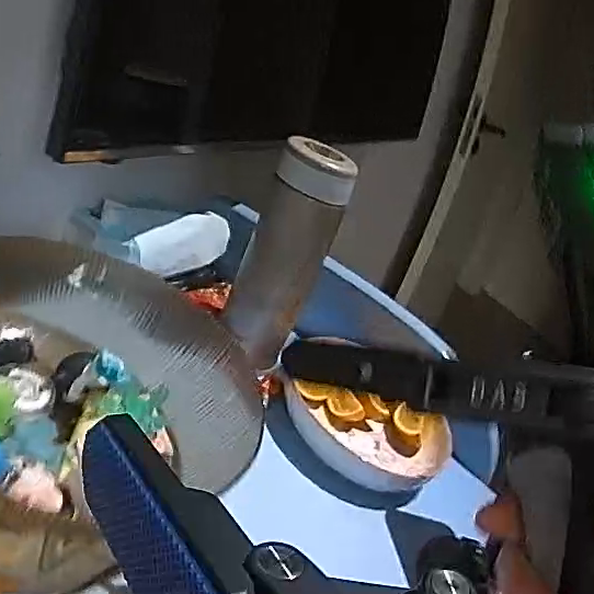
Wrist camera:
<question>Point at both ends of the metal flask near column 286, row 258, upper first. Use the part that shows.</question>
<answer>column 332, row 147 and column 233, row 366</answer>
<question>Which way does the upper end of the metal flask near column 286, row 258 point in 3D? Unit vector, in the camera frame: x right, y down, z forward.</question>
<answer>[0.44, -0.82, -0.37]</answer>
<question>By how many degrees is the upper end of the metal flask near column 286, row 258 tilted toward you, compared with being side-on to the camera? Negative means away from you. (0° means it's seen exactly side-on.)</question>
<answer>20</answer>
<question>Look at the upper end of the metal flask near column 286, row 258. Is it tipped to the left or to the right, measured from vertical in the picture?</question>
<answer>right</answer>
